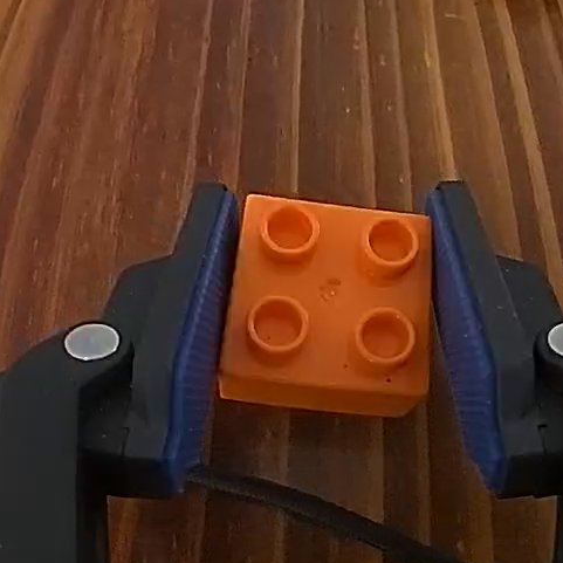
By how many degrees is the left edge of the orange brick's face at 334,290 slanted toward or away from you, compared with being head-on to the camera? Toward me by 6°.
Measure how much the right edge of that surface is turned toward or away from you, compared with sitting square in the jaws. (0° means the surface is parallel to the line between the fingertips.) Away from me by 4°.
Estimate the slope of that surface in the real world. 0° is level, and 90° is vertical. 8°.
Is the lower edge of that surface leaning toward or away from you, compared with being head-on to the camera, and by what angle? Toward me by 14°.
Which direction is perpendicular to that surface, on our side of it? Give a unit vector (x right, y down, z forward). (0.03, -0.26, -0.97)
